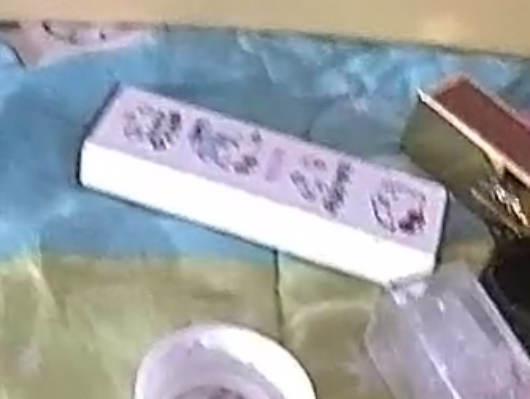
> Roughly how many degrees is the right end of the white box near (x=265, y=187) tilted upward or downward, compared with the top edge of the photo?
down by 20 degrees
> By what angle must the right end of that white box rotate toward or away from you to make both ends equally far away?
turn it away from me by 5 degrees
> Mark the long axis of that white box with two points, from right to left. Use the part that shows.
(x=439, y=253) and (x=89, y=126)
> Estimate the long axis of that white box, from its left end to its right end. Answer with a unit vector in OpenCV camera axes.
(0.94, 0.34, -0.08)
